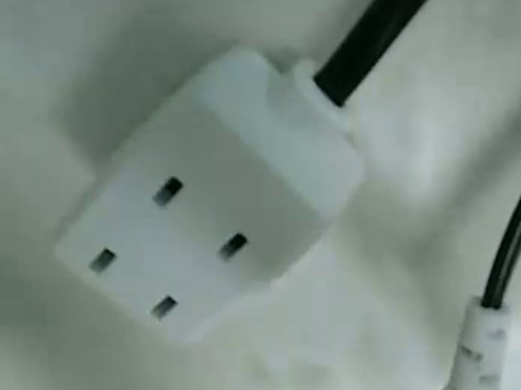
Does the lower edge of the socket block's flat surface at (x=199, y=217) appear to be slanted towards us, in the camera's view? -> No.
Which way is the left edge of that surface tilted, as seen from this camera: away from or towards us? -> Away from us.
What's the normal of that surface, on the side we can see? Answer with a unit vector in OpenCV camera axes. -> x=-0.41, y=0.34, z=-0.85
